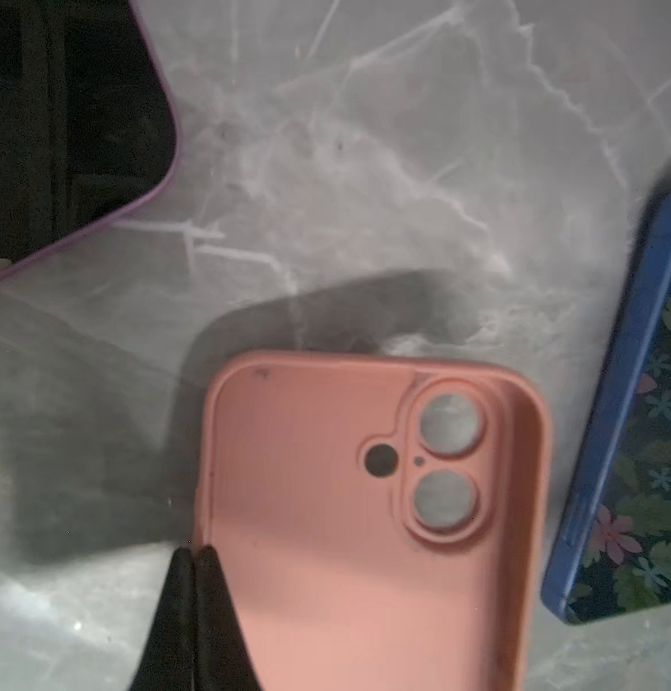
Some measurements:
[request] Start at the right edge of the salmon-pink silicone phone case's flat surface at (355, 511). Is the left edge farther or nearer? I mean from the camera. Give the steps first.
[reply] Normal (right, down, forward): (0.45, 0.18, -0.87)
Result: Nearer
